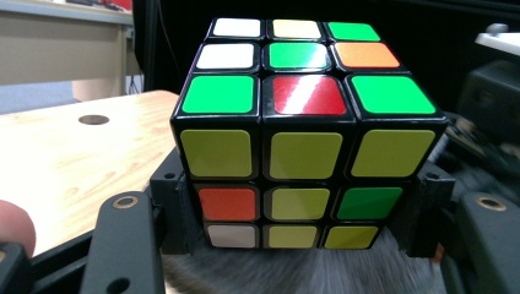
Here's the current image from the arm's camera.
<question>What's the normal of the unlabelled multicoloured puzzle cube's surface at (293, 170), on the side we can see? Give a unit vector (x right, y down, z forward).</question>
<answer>[-0.02, 0.65, -0.76]</answer>
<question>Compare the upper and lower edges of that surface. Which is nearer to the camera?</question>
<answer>the upper edge</answer>
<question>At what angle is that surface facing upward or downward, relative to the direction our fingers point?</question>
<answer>23 deg downward</answer>
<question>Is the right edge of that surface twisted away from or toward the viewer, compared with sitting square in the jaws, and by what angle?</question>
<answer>1 deg toward the viewer</answer>
